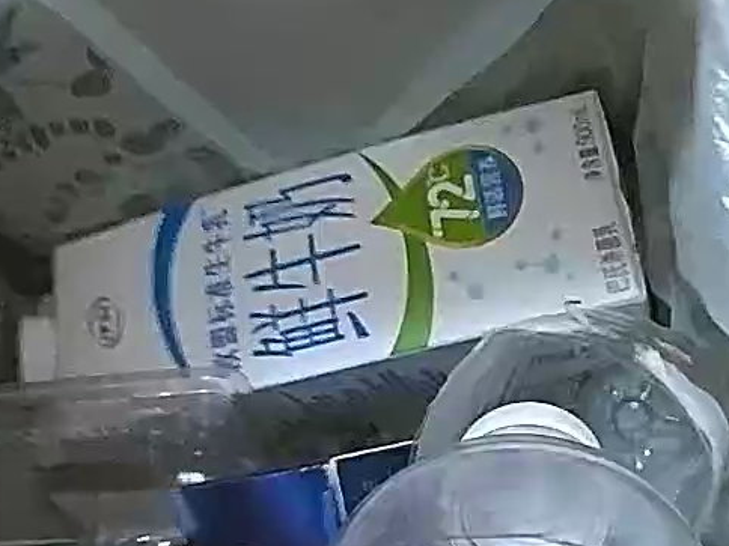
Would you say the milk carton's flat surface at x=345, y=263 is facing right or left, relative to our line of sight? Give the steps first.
Normal (right, down, forward): x=-0.32, y=-0.29, z=-0.90
Result: left
